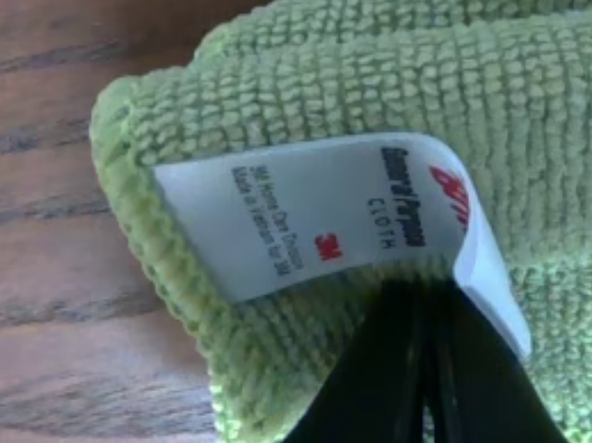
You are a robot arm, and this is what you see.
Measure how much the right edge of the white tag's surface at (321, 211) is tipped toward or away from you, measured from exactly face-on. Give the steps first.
Normal (right, down, forward): x=-0.08, y=0.70, z=-0.71
Result: Toward me by 4°
